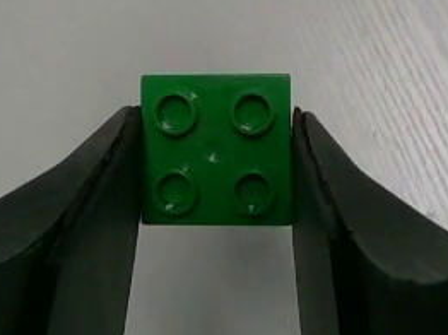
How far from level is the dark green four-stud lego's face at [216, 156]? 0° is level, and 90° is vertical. 18 degrees
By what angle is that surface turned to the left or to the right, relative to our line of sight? 4 degrees left
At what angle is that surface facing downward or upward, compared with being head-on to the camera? 13 degrees down
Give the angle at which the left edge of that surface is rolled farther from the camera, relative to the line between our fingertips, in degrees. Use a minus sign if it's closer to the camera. 1
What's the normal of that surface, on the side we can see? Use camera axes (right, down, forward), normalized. x=-0.05, y=0.25, z=-0.97
